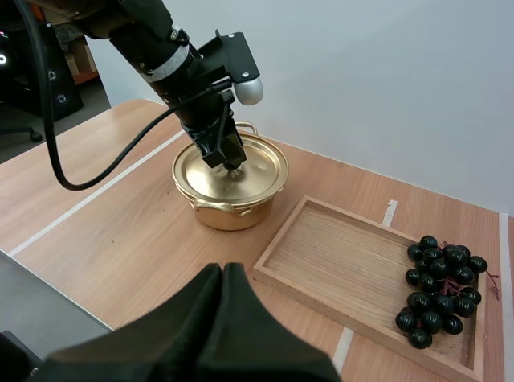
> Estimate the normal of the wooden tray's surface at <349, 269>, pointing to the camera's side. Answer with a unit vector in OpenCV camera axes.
x=0.00, y=-0.74, z=-0.67
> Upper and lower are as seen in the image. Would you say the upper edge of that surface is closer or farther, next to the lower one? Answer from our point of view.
farther
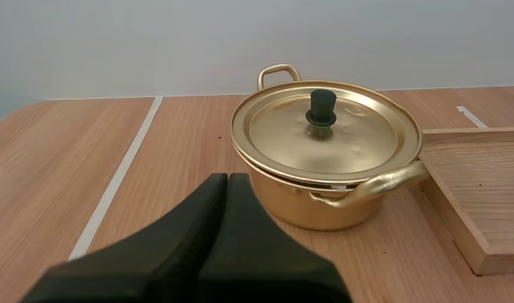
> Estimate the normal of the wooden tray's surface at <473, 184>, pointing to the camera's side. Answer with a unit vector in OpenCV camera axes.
x=-0.03, y=-0.79, z=-0.62
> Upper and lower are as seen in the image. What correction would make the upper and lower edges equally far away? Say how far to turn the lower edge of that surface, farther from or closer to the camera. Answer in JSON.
{"turn": "farther", "degrees": 51}
